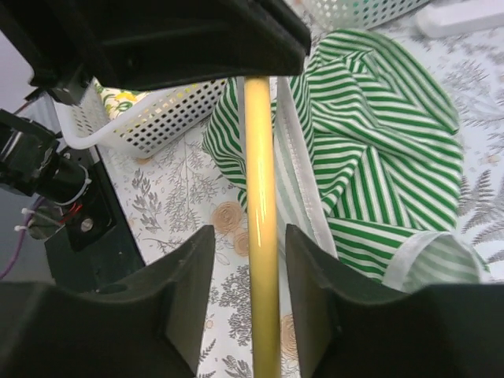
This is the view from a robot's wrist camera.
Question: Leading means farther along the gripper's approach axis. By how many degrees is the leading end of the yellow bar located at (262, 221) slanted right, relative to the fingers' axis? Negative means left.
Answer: -2

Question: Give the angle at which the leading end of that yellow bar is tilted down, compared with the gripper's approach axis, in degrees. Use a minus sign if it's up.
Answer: -31

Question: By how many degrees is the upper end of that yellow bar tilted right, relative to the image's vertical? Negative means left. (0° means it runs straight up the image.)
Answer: -2

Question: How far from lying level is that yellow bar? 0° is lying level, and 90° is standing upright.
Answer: 16 deg.

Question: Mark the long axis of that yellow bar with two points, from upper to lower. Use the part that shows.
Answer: (258, 77) and (267, 377)

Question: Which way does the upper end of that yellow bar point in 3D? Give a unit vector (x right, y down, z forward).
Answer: [-0.03, -0.98, 0.17]

